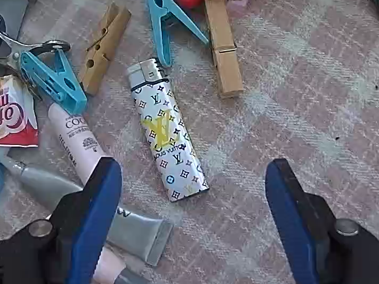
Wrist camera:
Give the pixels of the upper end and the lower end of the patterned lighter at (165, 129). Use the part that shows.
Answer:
(143, 60) and (188, 198)
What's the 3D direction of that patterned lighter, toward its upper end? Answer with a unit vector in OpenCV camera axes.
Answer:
[-0.32, -0.94, 0.14]
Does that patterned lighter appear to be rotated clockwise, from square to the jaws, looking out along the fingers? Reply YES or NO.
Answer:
NO
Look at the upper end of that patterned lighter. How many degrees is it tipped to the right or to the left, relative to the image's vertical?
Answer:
18° left
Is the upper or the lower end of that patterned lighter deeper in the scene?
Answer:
Upper
